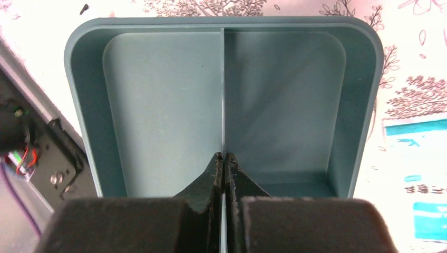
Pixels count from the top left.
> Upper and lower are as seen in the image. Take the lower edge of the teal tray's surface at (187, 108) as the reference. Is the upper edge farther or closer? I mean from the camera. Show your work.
Normal (right, down, forward): x=0.00, y=0.35, z=-0.94
Result: Closer.
